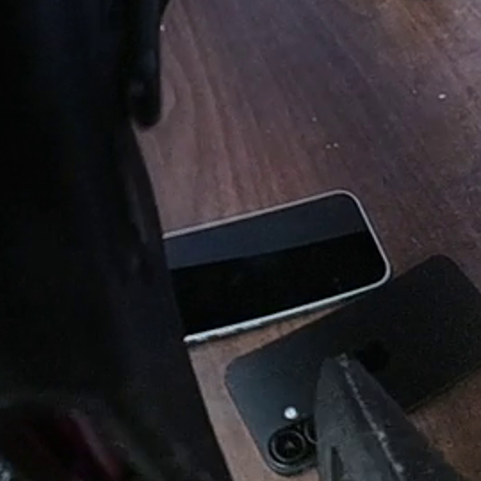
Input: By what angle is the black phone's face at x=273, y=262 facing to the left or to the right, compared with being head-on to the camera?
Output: 3° to the left
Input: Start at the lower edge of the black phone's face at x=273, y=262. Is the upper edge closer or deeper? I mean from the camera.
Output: deeper
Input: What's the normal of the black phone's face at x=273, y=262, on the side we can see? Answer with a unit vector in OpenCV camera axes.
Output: (-0.08, -0.54, -0.84)
